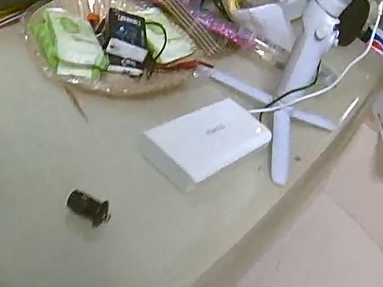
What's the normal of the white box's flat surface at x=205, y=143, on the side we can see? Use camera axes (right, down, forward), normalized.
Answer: x=0.34, y=-0.73, z=-0.60
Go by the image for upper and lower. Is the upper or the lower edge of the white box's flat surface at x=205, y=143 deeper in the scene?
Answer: Upper
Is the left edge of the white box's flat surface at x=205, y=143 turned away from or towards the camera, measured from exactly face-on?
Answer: Towards
